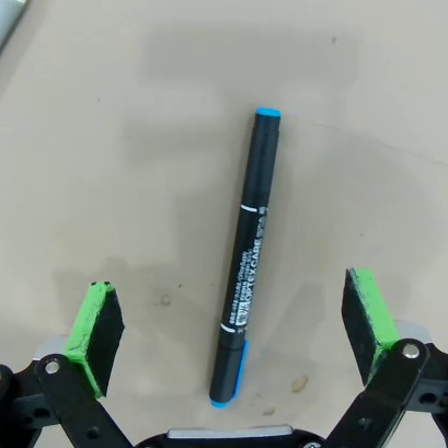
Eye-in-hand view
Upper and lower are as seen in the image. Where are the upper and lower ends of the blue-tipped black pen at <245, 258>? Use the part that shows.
<268, 108> and <220, 407>
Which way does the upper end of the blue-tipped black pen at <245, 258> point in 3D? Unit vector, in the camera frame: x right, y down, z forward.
x=0.13, y=-0.94, z=-0.30
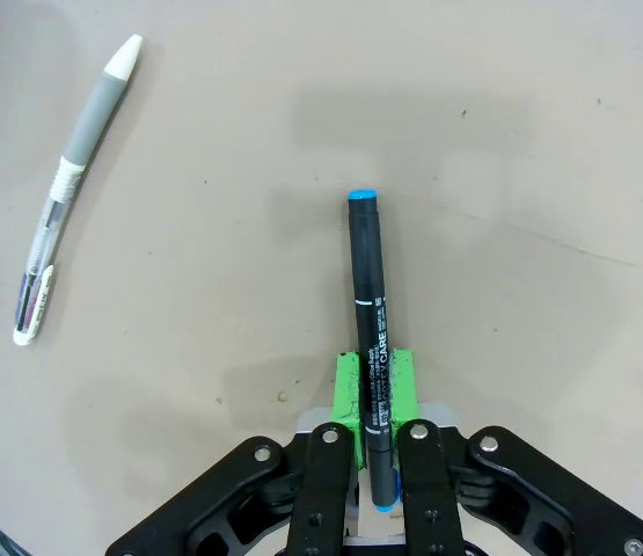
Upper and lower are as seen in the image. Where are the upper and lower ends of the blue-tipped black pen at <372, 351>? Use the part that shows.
<361, 190> and <384, 511>
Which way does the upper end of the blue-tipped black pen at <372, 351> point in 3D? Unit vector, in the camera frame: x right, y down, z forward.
x=-0.09, y=-0.99, z=-0.12
